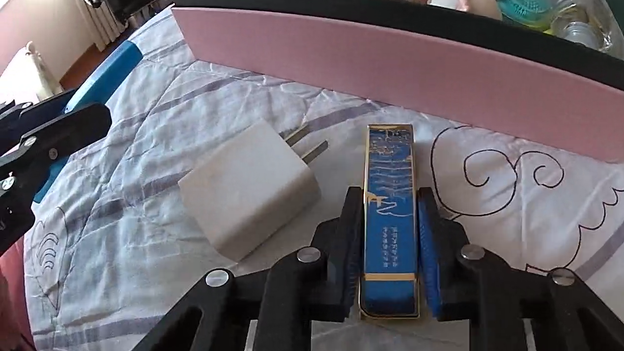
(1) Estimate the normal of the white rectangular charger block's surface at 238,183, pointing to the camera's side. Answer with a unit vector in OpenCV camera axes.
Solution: [-0.30, -0.42, -0.86]
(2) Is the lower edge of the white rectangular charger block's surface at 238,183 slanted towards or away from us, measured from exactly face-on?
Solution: Towards
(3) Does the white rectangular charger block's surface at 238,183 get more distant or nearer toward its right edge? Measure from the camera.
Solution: Nearer
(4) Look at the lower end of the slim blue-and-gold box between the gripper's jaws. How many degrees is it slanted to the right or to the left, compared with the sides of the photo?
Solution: Right by 1°
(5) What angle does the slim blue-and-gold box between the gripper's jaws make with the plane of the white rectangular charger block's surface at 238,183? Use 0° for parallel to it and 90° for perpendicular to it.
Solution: 6°
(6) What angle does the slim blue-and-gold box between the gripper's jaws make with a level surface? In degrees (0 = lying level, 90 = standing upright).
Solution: 3°
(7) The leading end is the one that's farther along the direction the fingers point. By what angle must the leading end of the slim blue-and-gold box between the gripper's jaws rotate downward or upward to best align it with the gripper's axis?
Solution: Turn it down by 34°
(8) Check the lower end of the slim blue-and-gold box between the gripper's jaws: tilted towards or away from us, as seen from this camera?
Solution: Towards
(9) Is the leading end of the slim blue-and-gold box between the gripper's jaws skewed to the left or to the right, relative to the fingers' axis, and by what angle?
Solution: 0°
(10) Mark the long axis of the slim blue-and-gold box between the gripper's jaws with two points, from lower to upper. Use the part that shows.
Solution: 393,318 and 390,124
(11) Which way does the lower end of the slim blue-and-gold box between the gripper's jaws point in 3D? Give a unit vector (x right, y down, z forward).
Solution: [-0.14, 0.86, -0.50]
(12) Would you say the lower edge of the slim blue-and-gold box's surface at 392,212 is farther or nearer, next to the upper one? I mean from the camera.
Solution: Nearer
